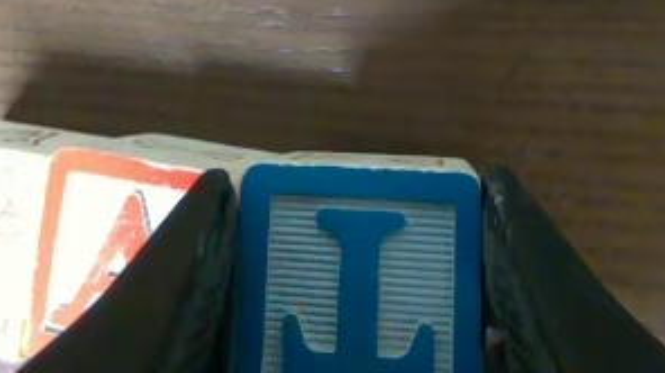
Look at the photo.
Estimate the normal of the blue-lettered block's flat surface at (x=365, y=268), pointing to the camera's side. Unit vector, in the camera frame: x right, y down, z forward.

[-0.02, 0.05, -1.00]

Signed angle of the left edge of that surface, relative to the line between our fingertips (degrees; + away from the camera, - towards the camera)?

0

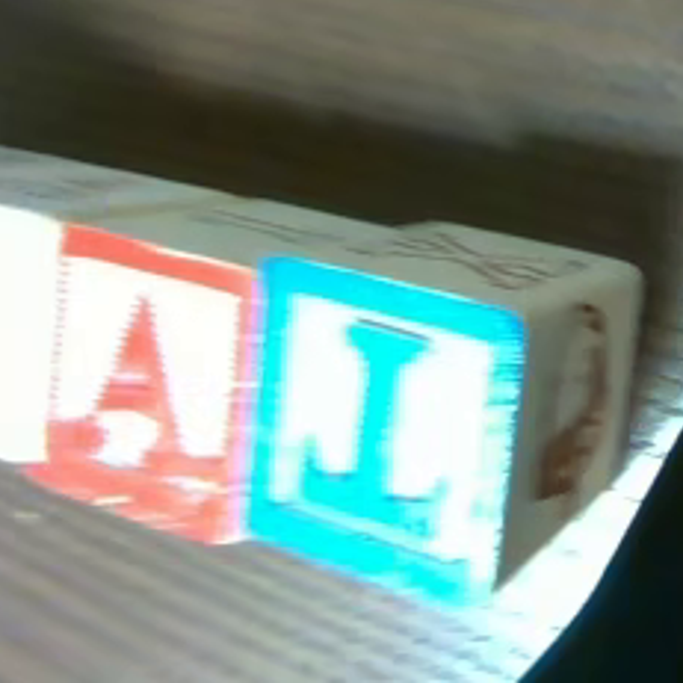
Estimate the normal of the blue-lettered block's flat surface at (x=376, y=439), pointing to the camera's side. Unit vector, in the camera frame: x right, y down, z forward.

[-0.61, 0.19, -0.77]

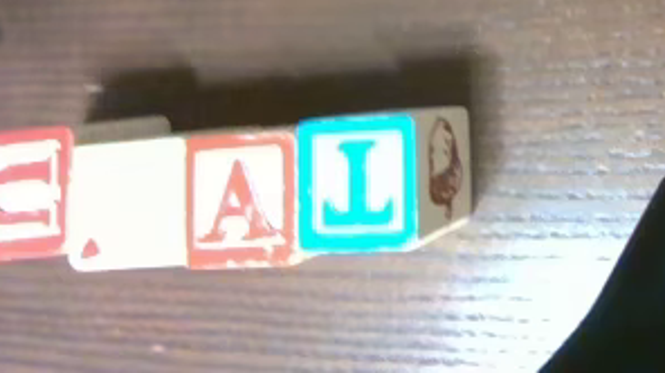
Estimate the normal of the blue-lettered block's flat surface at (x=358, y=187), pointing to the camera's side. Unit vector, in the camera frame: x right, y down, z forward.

[-0.55, 0.13, -0.83]

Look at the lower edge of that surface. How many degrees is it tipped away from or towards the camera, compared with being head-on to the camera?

away by 9°

